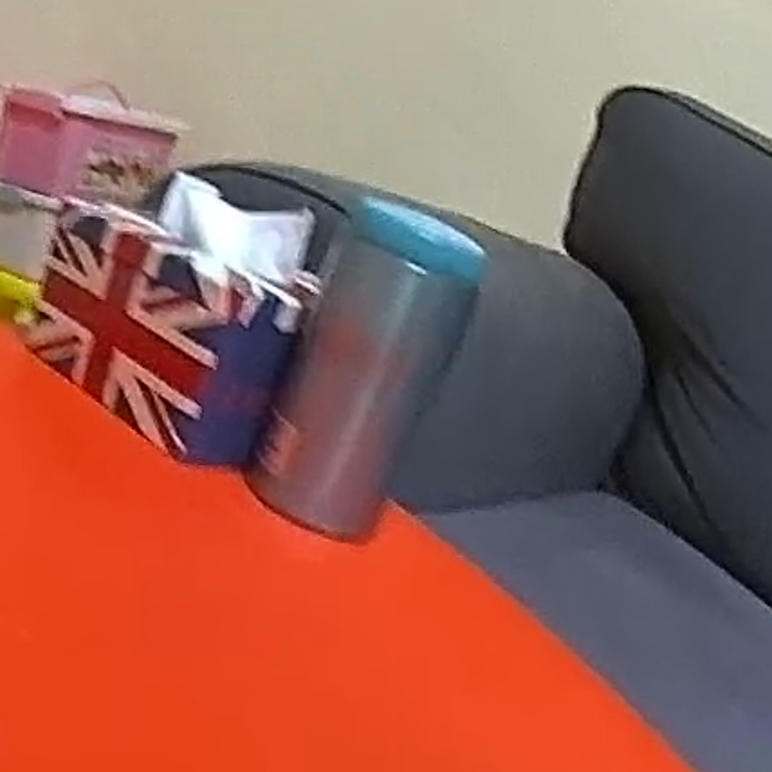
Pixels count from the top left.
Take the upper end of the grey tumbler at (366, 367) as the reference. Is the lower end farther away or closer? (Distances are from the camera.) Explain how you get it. Ends: lower (298, 521); upper (432, 215)
Axis, upper to lower (right, down, forward): (-0.41, 0.88, 0.22)
Result: Farther away.
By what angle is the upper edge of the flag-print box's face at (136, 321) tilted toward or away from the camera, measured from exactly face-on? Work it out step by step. Normal (right, down, forward): (-0.66, -0.09, -0.74)
Result: Away by 7 deg.
